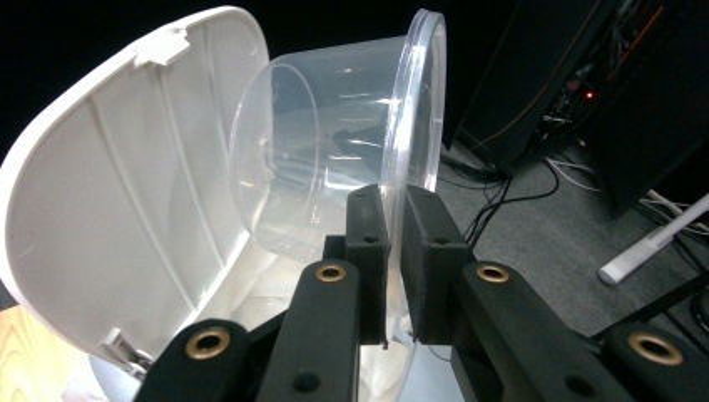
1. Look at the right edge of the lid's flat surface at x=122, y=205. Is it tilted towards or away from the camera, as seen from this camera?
Away
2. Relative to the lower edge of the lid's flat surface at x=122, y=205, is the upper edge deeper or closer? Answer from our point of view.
Closer
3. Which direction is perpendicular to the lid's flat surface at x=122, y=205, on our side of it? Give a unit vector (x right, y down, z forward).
[0.96, 0.28, -0.09]
